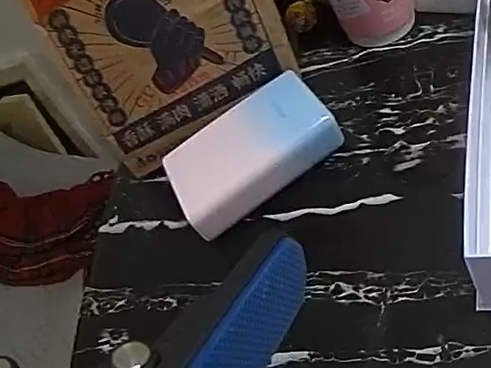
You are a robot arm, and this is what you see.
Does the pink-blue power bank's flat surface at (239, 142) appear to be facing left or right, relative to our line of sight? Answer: Left
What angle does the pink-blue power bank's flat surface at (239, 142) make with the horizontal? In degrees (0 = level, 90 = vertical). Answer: 2 degrees
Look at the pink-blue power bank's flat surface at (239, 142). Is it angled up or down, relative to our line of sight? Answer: Up
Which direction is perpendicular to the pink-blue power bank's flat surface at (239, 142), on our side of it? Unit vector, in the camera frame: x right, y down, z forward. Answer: [-0.43, -0.54, -0.73]
